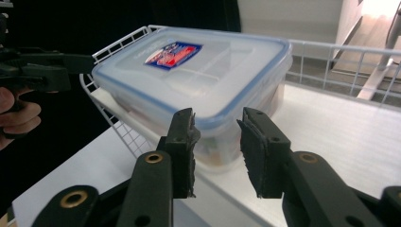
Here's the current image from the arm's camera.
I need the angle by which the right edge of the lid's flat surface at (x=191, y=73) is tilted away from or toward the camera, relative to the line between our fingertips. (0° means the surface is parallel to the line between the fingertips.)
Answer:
14 deg toward
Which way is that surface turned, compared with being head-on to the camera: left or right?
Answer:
left
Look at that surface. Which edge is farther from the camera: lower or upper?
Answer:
upper
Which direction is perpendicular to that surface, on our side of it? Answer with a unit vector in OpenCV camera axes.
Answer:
x=-0.23, y=-0.70, z=-0.67
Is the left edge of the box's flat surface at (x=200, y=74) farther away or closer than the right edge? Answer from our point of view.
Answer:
farther away
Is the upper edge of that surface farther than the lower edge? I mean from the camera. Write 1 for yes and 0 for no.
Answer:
1
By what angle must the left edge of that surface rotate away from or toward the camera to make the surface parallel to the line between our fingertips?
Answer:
turn it 14 deg toward the camera
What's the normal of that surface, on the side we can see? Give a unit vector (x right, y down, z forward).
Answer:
x=-0.23, y=-0.70, z=-0.67
